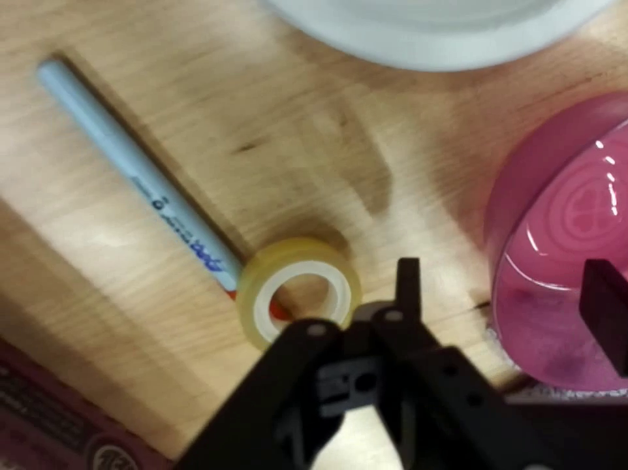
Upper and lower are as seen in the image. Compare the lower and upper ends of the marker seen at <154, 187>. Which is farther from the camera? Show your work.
Ends: lower <244, 290>; upper <44, 61>
Axis, upper to lower (right, down, forward): [0.52, 0.75, 0.40]
Result: the lower end
